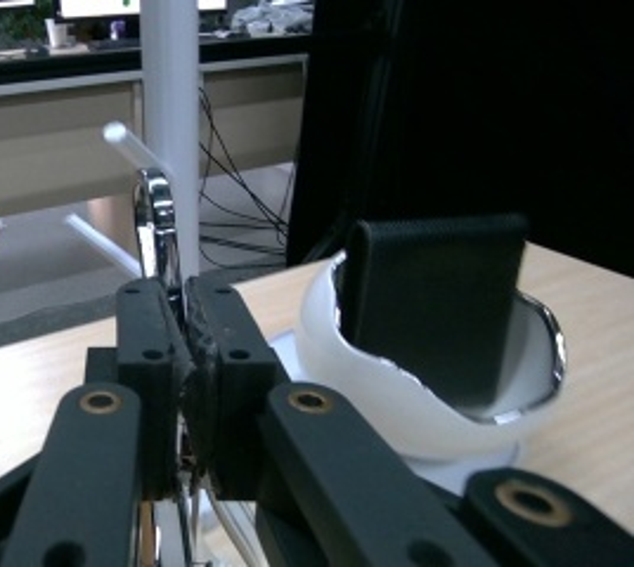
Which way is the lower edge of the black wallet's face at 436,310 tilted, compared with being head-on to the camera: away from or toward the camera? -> away
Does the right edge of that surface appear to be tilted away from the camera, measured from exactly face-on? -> yes
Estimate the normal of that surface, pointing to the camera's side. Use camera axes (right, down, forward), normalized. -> (0.45, 0.23, -0.86)
